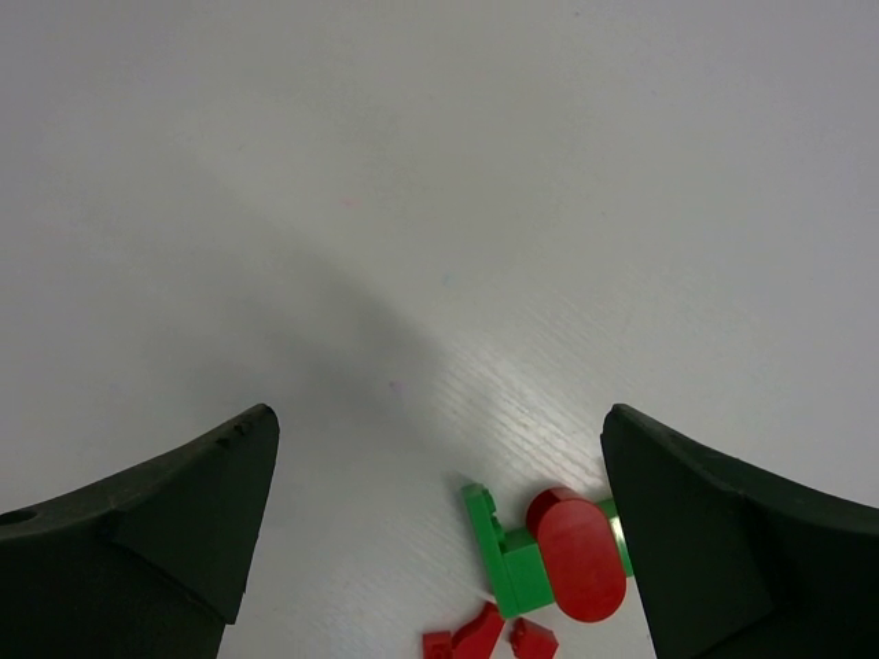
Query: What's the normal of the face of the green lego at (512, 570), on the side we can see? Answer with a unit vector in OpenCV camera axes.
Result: (0.02, -0.11, -0.99)
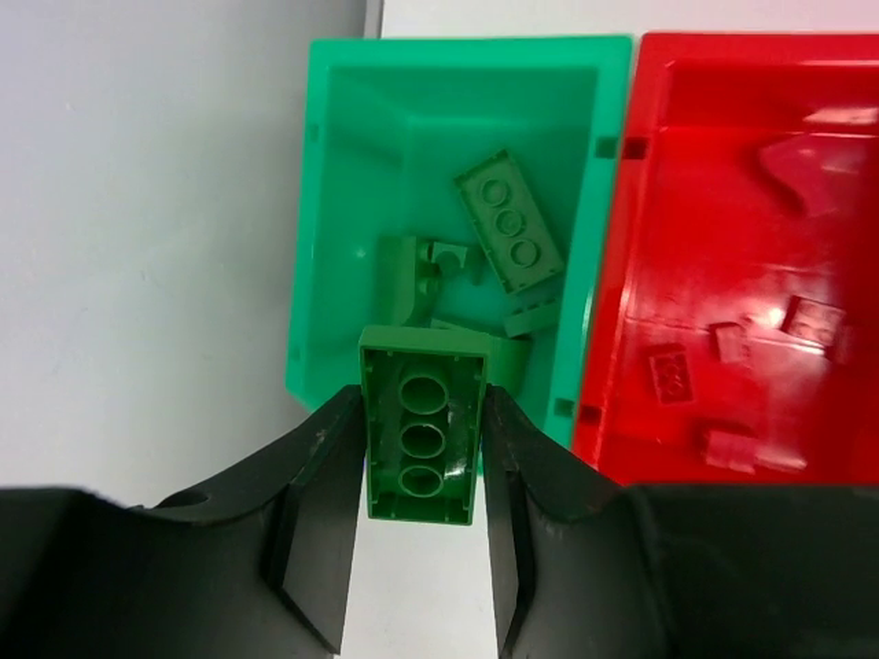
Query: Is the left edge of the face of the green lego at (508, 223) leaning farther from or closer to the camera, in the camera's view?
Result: farther
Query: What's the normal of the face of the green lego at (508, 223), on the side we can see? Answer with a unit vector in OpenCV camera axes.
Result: (-0.36, 0.04, -0.93)
